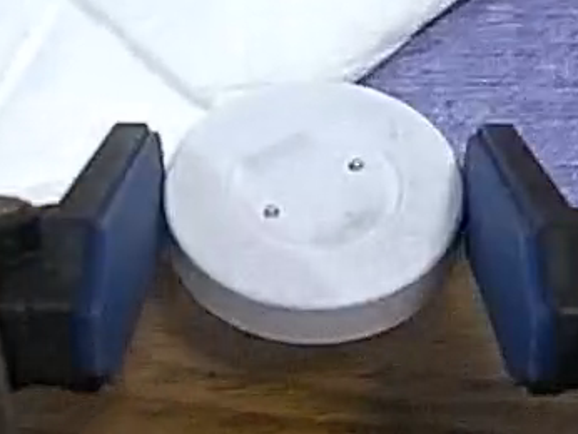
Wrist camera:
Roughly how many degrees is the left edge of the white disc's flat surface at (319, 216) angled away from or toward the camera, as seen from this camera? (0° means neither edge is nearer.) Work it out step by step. Normal (right, down, forward): x=-0.03, y=-0.63, z=-0.78
Result: 1 deg away from the camera
